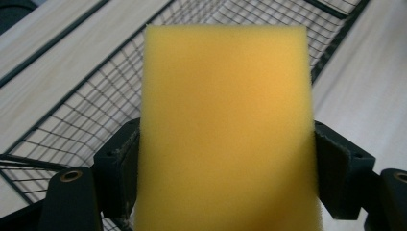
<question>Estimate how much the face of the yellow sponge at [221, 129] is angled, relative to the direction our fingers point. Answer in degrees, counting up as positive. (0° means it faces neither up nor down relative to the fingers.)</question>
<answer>24</answer>
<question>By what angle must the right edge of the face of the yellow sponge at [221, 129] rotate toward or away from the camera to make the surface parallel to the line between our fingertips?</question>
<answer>0 deg</answer>
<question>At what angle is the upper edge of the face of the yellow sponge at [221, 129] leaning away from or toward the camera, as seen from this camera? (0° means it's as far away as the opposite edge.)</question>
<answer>away by 3 deg</answer>
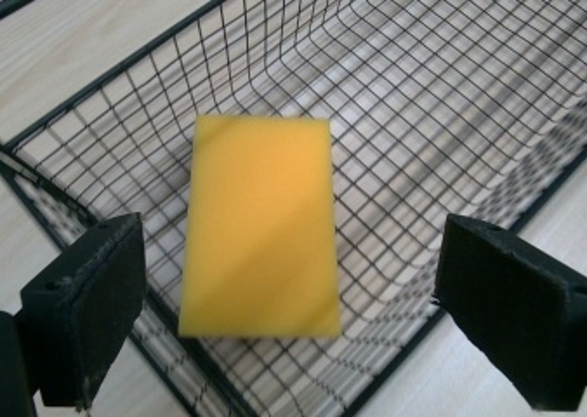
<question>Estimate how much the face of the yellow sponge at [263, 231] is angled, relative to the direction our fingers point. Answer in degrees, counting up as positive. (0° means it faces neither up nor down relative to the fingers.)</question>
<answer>38</answer>
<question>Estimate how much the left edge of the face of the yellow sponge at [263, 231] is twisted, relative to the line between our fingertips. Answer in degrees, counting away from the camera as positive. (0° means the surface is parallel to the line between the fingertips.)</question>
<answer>0</answer>
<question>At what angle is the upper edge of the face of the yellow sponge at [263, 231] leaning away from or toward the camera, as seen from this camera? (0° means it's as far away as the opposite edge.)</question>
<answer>away by 16 deg</answer>
